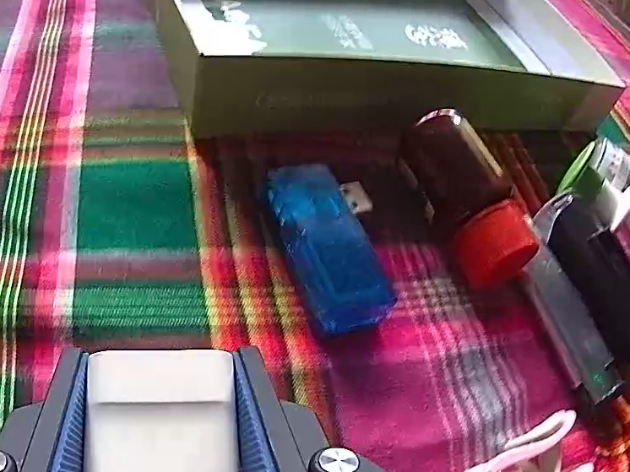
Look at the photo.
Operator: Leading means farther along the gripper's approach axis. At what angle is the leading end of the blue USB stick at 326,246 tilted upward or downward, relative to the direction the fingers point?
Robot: Up by 41 degrees.
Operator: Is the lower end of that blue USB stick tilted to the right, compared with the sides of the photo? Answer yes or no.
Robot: Yes.
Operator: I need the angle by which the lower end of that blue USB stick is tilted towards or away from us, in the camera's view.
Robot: Towards by 26 degrees.
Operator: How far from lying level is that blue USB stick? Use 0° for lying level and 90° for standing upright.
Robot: 3 degrees.
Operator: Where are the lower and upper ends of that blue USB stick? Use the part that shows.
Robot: 360,330 and 289,163
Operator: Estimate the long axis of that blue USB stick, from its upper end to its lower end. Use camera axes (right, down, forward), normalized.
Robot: x=0.35, y=0.82, z=-0.46
